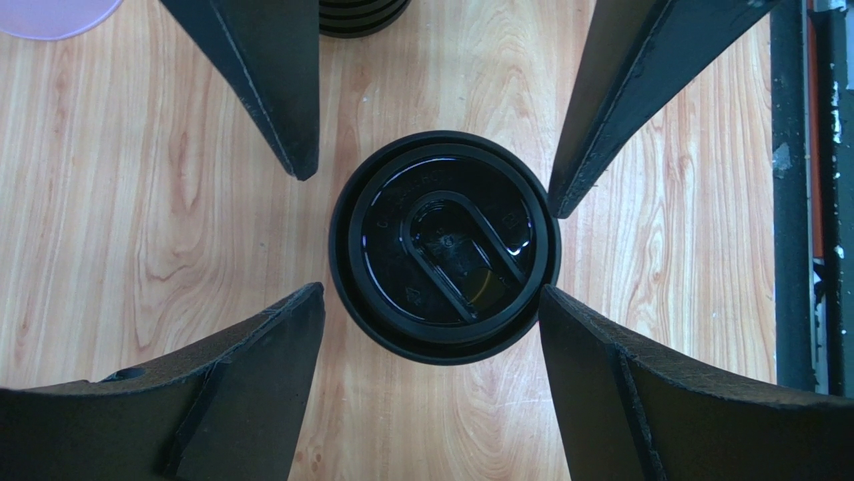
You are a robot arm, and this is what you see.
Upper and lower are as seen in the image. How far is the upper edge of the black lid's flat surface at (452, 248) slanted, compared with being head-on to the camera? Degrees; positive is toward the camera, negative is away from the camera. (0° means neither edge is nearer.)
-6
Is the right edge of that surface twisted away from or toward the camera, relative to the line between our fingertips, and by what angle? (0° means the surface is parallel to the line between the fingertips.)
away from the camera by 2°
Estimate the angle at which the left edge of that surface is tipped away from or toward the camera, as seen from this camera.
toward the camera by 5°
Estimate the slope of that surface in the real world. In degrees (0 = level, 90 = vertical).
1°
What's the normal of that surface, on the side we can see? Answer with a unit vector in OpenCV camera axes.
x=0.02, y=-0.13, z=-0.99
